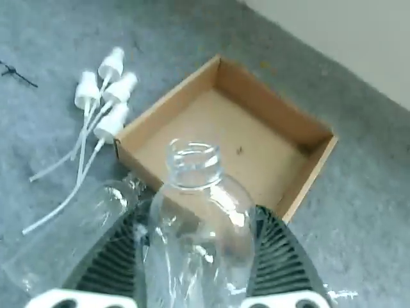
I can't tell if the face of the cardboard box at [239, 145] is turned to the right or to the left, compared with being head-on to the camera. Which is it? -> Right.
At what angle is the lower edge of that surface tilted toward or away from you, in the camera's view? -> Toward by 33 degrees.
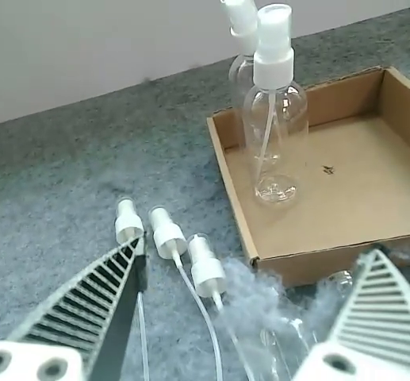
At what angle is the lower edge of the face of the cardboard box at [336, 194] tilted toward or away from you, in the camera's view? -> Toward by 41 degrees.
